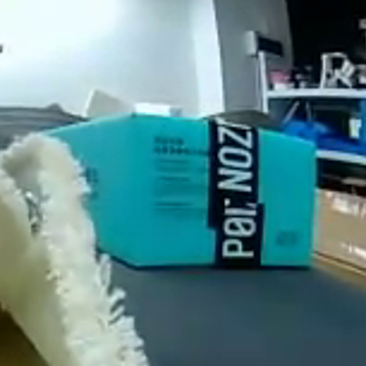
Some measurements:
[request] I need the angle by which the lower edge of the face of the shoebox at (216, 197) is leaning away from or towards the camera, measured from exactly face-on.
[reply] away from the camera by 6 degrees
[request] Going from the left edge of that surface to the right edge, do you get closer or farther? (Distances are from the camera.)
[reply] farther
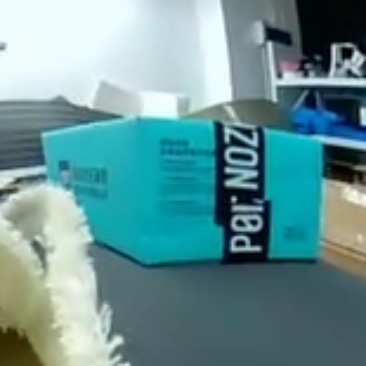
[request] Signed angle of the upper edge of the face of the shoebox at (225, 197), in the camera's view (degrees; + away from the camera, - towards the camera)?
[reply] -7
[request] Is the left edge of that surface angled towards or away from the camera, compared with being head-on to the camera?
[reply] towards the camera
